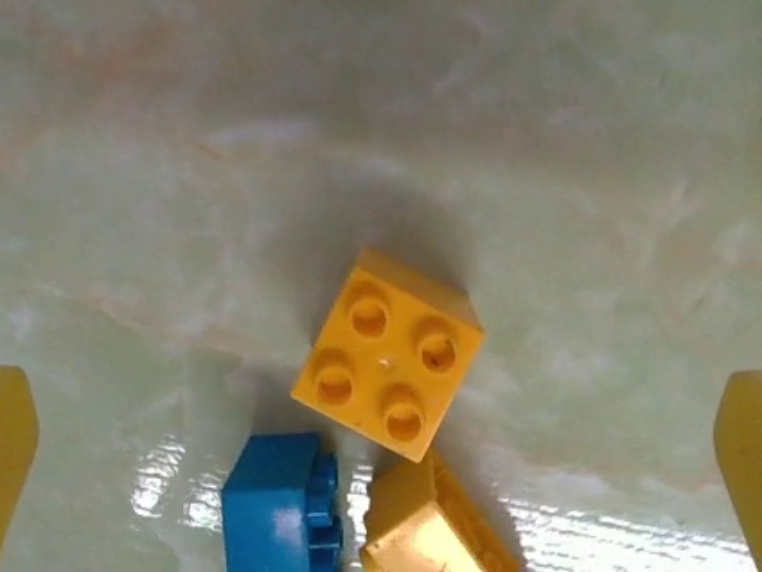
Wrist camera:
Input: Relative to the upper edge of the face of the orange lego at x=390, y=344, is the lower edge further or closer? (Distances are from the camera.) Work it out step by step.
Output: Normal (right, down, forward): x=-0.04, y=0.12, z=-0.99
Result: Further.
